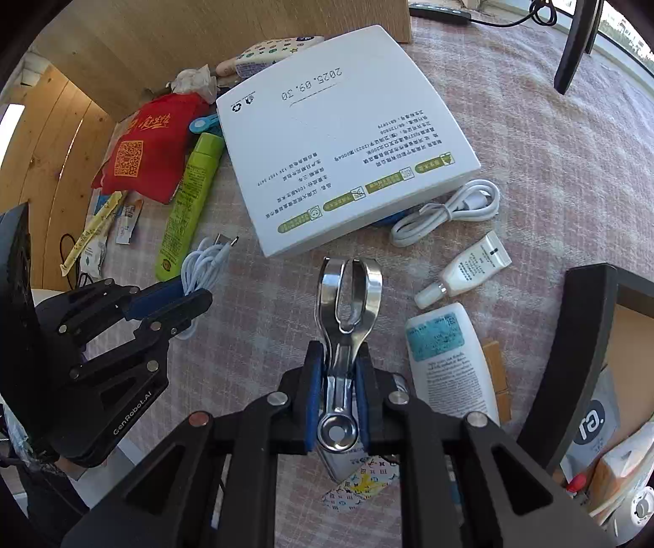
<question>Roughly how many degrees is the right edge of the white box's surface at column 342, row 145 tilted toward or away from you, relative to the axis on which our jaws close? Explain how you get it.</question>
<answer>Normal (right, down, forward): [-0.23, 0.05, -0.97]
Line between the fingertips: [1.00, 0.00, -0.04]
Result: Toward by 11 degrees</answer>
